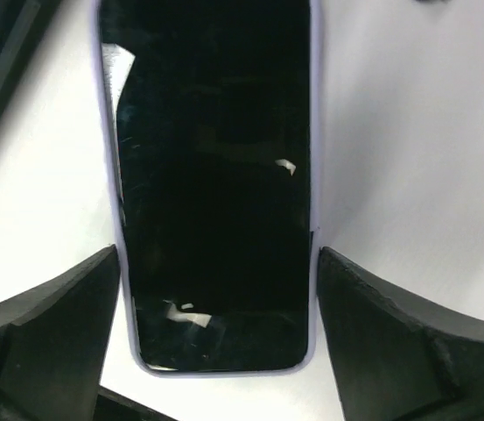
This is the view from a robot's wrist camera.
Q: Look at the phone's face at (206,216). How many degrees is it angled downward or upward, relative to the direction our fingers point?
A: Upward by 38 degrees.
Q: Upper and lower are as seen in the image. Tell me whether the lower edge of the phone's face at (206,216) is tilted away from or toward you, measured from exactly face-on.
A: Away from me.
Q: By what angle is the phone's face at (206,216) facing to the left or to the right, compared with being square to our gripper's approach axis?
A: To the left by 1 degree.
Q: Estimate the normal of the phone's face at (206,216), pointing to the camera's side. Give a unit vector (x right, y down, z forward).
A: (0.04, 0.22, -0.97)
